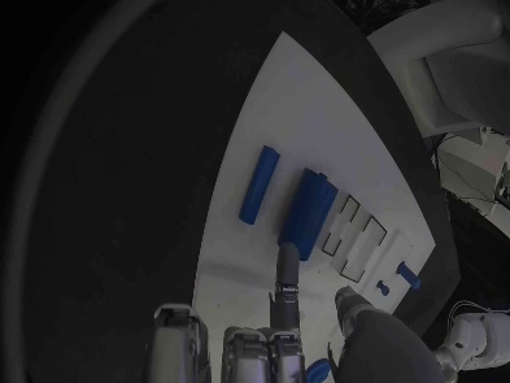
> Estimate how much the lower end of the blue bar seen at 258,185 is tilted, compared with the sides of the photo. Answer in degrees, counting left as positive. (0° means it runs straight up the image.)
20
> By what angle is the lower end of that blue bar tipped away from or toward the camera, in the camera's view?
5 degrees away
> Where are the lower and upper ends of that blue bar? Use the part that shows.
245,222 and 272,148
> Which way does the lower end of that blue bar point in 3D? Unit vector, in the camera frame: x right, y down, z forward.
(-0.39, 0.91, 0.11)
